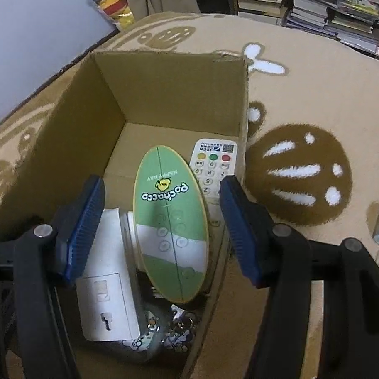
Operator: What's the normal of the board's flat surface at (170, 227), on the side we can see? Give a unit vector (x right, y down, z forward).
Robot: (-0.17, -0.57, -0.80)
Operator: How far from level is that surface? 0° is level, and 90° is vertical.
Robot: 10°.
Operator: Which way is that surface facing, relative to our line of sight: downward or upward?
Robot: Up.
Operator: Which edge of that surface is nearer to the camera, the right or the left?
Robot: Right.
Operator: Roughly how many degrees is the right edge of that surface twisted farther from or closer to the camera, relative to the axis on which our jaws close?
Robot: Closer by 14°.
